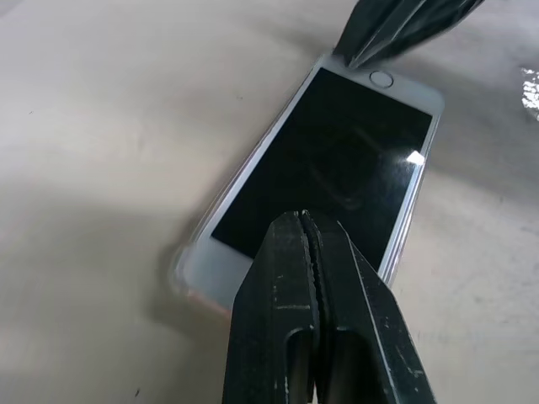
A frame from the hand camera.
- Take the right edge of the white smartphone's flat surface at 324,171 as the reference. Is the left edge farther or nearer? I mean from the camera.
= Nearer
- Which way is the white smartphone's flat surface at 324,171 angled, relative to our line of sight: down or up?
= Up
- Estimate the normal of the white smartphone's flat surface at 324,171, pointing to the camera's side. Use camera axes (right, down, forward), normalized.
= (0.10, -0.50, -0.86)
